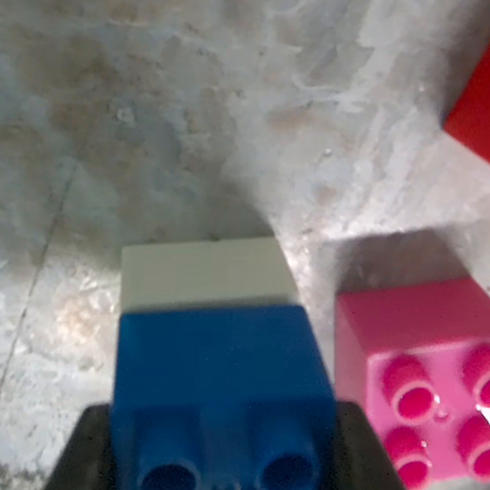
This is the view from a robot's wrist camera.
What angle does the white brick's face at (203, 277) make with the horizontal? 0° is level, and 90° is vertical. 89 degrees
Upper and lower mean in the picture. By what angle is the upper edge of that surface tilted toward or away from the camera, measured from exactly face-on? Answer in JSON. {"direction": "away", "degrees": 57}
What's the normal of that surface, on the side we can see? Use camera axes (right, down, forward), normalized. (-0.02, -0.86, -0.51)
